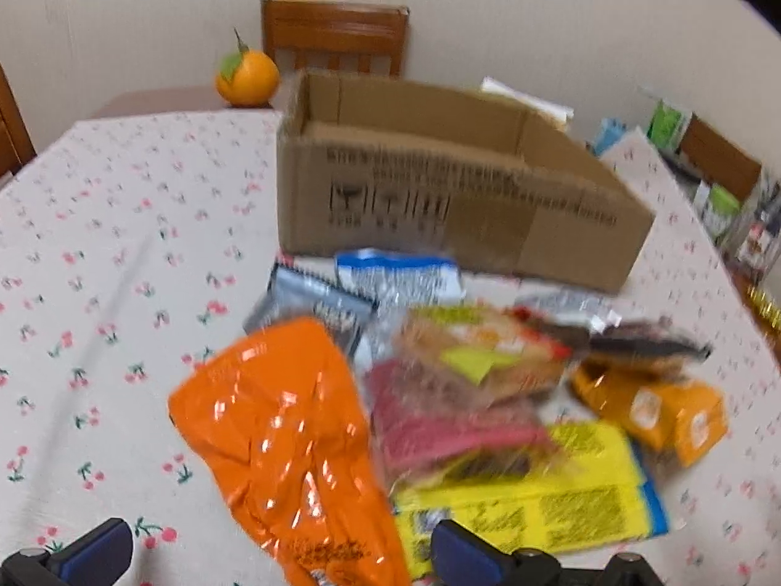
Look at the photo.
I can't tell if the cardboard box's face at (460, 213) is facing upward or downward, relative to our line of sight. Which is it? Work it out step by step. Normal (right, down, forward): (0.12, 0.63, -0.77)
Result: Downward.
